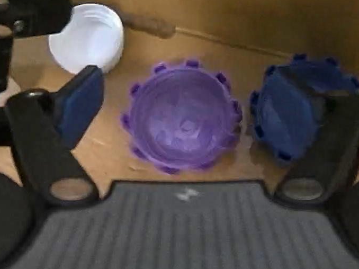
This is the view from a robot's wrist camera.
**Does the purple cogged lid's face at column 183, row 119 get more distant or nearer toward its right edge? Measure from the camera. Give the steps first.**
Normal (right, down, forward): (-0.16, -0.22, -0.96)
Result: nearer

